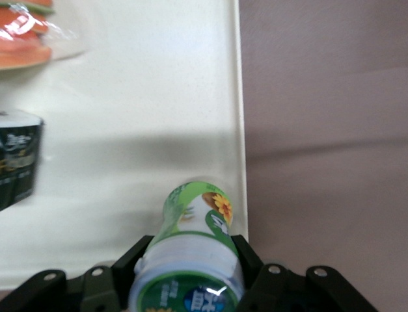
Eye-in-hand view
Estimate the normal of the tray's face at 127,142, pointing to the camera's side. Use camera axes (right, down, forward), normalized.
[-0.04, 0.23, -0.97]
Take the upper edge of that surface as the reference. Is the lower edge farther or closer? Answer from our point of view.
farther
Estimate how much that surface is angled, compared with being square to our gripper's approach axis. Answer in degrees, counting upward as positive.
-6
